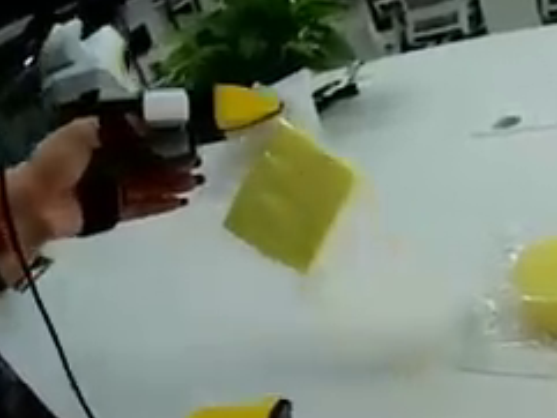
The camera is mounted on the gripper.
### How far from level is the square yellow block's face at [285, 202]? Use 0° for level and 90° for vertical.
63 degrees

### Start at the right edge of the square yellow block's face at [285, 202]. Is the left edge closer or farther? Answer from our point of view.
farther

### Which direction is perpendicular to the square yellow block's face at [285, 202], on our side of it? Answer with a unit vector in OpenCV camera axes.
[-0.25, 0.01, -0.97]

